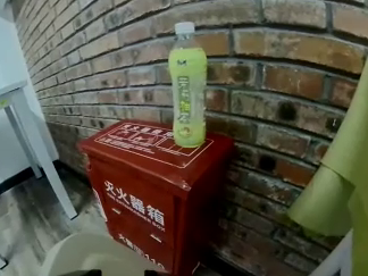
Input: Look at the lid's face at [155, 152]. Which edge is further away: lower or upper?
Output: The upper edge
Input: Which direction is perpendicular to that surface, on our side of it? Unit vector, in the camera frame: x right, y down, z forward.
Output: x=-0.05, y=-0.89, z=-0.45
